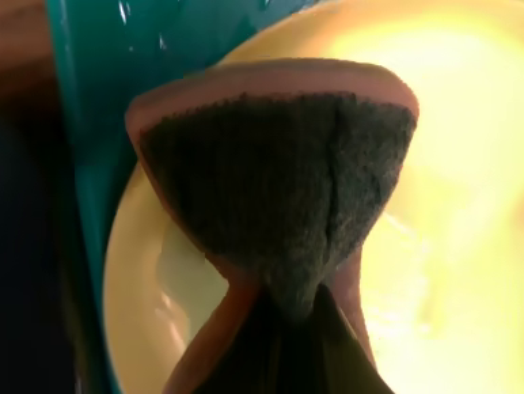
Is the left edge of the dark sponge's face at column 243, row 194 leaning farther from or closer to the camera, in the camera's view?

Farther.

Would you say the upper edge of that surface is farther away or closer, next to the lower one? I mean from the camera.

Closer.

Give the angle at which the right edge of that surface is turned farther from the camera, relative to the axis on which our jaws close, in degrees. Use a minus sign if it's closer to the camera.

-8

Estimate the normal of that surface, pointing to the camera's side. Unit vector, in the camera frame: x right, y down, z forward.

x=-0.21, y=0.14, z=-0.97

